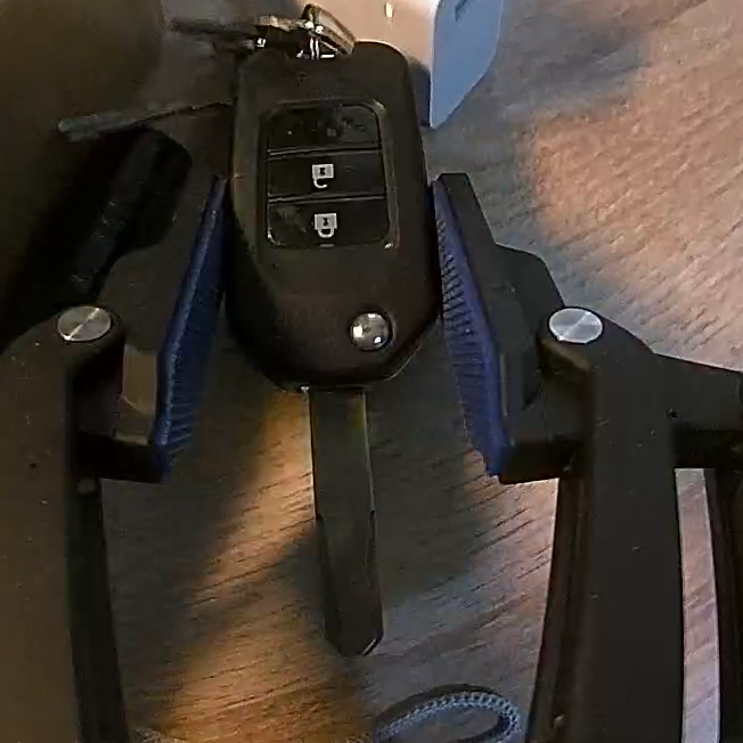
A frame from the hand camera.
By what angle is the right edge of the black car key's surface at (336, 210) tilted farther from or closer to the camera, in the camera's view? closer by 4°
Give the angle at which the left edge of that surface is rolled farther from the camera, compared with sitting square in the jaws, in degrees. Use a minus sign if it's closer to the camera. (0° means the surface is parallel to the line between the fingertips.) 4
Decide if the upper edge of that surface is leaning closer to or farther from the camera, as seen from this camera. farther
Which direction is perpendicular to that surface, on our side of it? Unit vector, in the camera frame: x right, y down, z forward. [-0.01, -0.12, -0.99]
